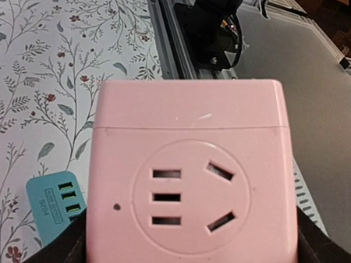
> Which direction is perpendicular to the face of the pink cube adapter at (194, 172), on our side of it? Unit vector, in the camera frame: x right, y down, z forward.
[-0.06, -0.25, -0.97]
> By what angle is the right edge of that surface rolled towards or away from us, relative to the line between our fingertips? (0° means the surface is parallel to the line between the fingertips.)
0 deg
